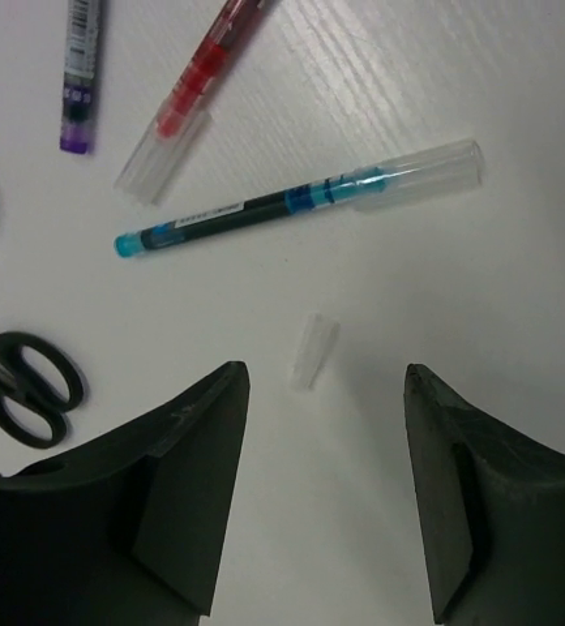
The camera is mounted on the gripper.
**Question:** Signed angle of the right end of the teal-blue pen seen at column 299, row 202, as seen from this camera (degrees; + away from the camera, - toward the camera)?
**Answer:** -17

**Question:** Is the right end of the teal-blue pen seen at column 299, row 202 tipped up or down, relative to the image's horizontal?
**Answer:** Up

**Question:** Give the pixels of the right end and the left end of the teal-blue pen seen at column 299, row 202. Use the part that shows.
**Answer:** column 481, row 160 and column 114, row 246

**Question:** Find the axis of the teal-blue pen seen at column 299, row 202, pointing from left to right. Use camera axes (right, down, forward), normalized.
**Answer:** x=0.92, y=-0.17, z=-0.34

